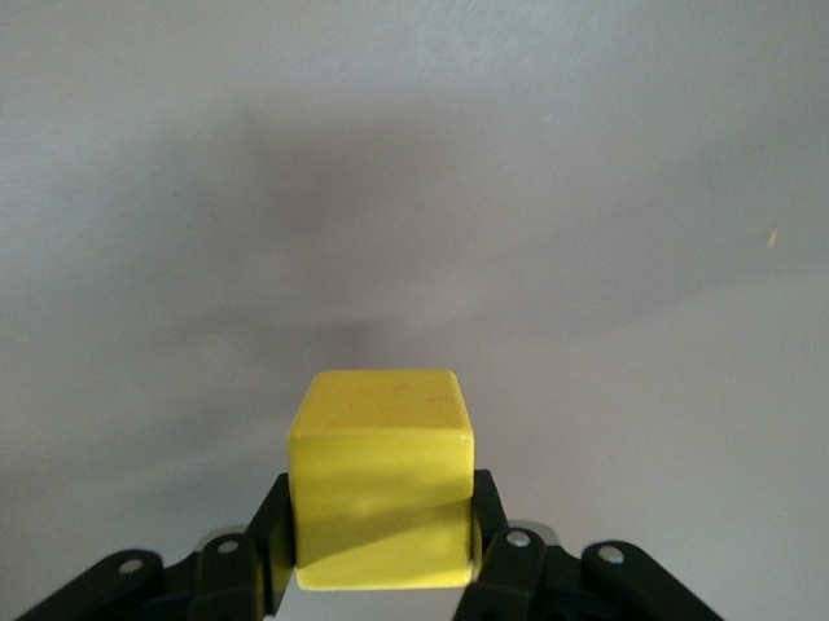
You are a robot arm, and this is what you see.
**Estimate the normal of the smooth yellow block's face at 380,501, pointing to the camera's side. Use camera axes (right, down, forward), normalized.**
(0.00, 0.17, -0.99)

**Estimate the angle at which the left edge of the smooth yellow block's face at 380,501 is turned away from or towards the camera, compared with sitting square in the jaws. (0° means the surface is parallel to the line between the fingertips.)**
0°

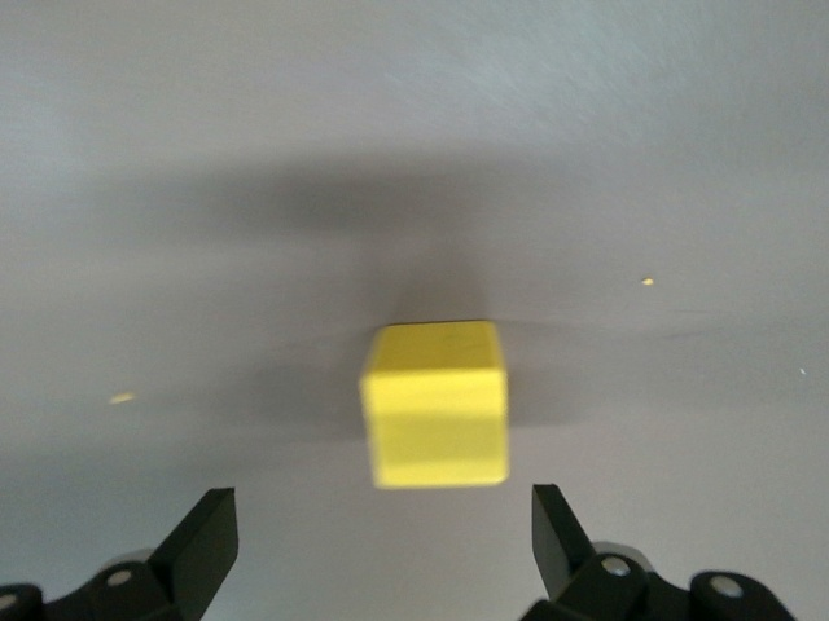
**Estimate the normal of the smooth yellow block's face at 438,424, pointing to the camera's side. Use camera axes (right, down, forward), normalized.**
(-0.08, 0.29, -0.95)

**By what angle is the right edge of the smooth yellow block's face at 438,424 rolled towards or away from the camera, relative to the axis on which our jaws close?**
5° towards the camera

